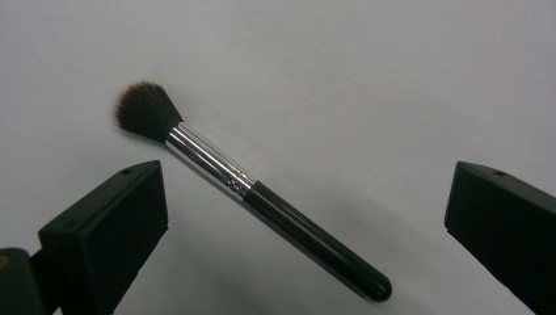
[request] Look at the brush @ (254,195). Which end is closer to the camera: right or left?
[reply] The right end.
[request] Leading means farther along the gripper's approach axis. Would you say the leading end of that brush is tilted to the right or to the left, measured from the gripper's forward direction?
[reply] To the left.
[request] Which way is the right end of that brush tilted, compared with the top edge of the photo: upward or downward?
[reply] Downward.
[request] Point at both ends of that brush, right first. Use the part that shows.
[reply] (388,298) and (123,92)
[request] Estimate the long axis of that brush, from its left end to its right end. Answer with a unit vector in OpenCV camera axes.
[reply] (0.80, 0.59, -0.13)
